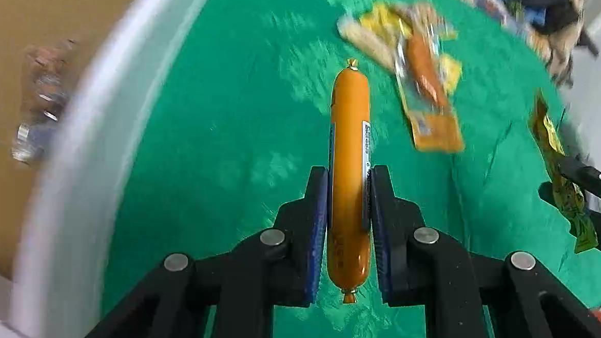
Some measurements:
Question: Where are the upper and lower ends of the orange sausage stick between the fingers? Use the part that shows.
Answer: (x=350, y=59) and (x=348, y=303)

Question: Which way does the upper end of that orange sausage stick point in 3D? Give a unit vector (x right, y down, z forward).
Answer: x=0.07, y=-0.96, z=0.28

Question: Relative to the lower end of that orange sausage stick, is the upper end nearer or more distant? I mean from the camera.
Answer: more distant

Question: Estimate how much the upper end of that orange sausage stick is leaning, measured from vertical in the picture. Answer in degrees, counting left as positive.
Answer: -1

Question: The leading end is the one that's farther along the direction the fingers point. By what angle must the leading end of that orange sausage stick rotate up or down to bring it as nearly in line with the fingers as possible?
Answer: turn it 45° down

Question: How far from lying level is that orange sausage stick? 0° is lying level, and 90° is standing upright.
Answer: 9°

